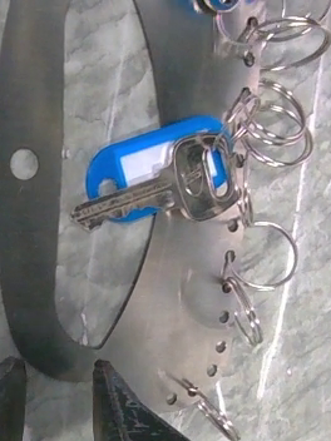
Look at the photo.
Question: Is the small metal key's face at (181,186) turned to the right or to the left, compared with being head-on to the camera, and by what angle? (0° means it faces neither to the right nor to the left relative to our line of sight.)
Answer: 37° right

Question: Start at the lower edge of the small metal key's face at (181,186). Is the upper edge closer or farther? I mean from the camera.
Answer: closer

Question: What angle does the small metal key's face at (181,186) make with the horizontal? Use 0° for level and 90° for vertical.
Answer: 6°

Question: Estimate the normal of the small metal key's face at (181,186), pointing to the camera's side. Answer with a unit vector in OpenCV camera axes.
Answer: (0.58, 0.16, -0.80)

